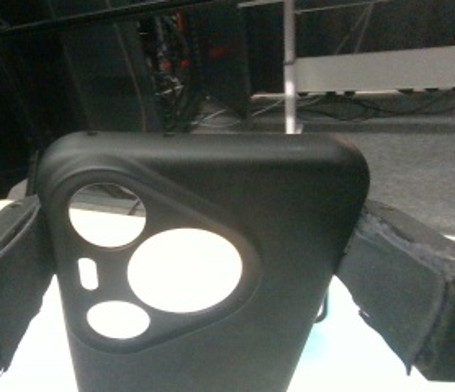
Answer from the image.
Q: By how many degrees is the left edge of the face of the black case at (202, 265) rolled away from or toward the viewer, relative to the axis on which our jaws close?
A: 1° away.
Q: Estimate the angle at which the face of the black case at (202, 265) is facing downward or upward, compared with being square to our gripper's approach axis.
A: 4° down.
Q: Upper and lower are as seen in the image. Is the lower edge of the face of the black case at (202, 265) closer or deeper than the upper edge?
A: Deeper.
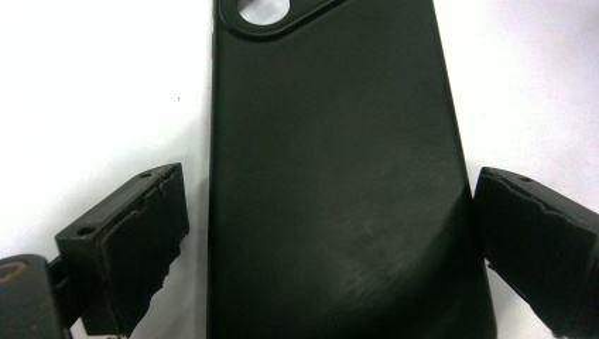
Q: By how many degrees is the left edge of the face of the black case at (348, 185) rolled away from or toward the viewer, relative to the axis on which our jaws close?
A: 0°.
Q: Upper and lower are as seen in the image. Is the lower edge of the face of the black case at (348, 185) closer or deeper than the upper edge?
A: Closer.
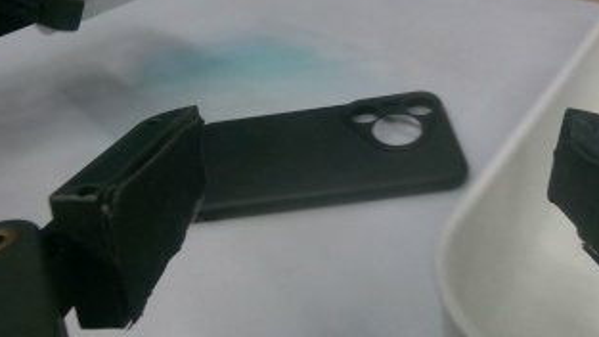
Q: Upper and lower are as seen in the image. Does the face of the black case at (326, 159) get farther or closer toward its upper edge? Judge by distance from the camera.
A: Farther.
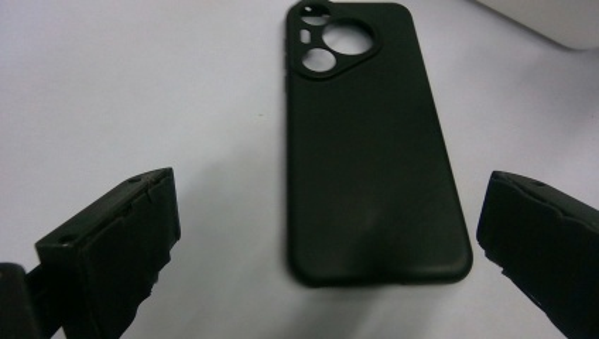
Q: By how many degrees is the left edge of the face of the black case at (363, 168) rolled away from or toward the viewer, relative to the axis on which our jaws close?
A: 1° toward.
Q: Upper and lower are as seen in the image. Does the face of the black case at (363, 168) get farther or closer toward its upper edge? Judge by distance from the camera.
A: Farther.
